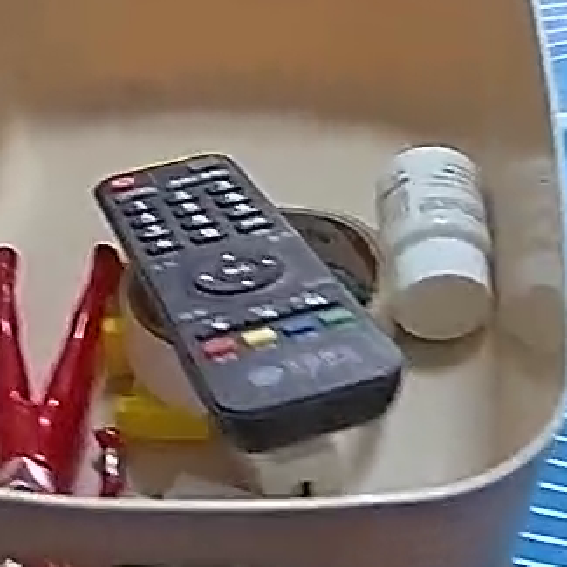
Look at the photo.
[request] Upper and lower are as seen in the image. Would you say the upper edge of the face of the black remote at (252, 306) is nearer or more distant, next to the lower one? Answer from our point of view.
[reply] More distant.
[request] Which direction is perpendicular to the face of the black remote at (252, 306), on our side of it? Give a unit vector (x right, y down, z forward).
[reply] (-0.12, -0.88, -0.46)
